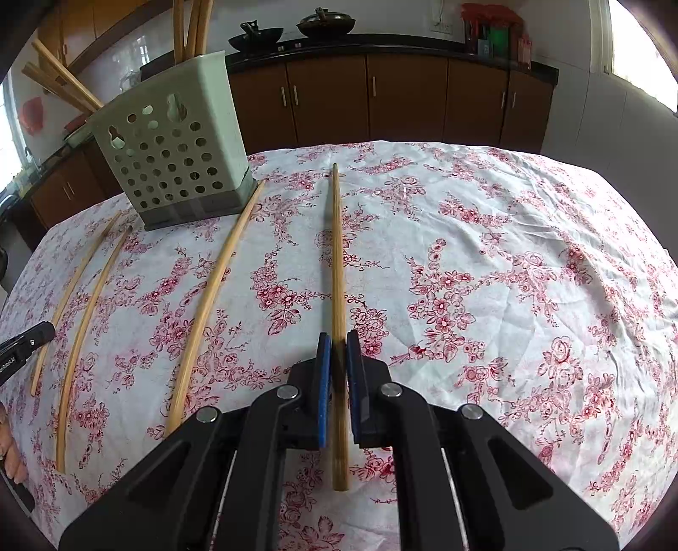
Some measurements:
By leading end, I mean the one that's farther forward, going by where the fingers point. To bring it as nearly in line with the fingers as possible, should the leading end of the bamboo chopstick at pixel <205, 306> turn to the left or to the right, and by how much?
turn it to the left by 3°
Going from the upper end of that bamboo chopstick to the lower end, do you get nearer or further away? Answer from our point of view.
nearer
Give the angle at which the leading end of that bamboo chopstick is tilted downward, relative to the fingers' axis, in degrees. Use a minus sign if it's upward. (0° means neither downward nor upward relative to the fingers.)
-35
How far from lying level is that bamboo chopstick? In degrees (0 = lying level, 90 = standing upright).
0°
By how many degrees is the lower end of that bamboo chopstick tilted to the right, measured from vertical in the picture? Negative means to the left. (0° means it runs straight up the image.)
-20
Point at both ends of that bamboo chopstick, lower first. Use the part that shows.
<170, 438> and <262, 180>
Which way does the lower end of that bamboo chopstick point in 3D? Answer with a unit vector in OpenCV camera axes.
[-0.04, 0.77, -0.64]
